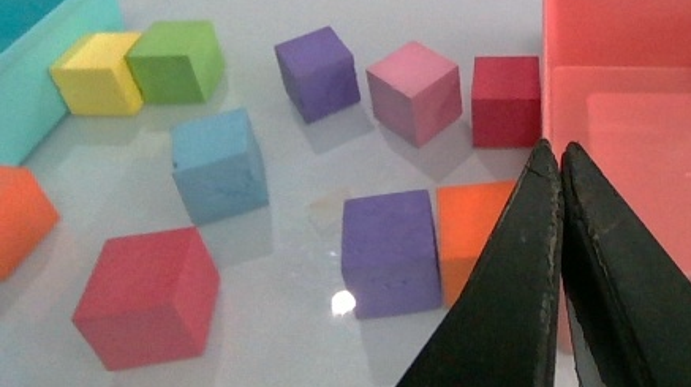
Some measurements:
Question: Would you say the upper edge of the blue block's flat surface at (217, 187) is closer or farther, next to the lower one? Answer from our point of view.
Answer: closer

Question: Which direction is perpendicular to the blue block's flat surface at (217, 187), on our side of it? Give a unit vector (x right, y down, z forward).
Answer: [0.26, 0.69, -0.68]

